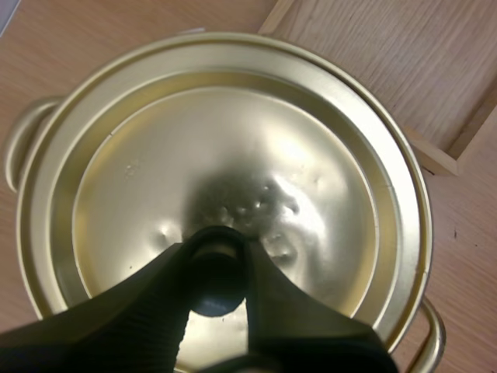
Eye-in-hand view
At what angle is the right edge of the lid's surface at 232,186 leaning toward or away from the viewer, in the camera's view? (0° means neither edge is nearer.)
4 deg toward.
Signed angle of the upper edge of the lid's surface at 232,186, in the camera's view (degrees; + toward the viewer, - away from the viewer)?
9
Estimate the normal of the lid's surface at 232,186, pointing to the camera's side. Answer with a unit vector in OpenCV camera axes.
(-0.02, 0.15, -0.99)
